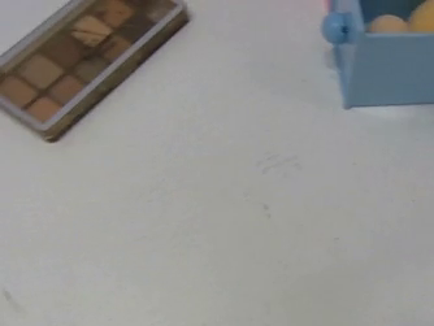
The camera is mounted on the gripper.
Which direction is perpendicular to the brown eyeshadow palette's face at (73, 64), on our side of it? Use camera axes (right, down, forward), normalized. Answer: x=-0.11, y=-0.51, z=-0.86
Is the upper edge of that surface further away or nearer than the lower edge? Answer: Further away.
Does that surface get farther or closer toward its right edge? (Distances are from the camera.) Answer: Closer.
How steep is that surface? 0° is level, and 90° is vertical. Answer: 1°.
